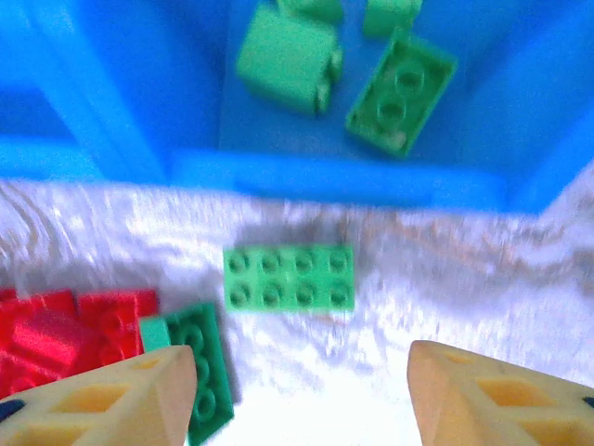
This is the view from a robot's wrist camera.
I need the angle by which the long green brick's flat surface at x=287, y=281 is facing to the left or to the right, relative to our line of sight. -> To the left by 8 degrees
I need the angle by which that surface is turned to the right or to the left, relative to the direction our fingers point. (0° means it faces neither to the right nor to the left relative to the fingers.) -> To the left by 6 degrees
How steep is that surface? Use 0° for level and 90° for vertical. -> 1 degree
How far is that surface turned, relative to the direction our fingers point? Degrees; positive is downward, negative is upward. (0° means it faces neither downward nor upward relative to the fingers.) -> -25
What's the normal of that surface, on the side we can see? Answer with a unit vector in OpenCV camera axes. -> [-0.11, 0.01, -0.99]
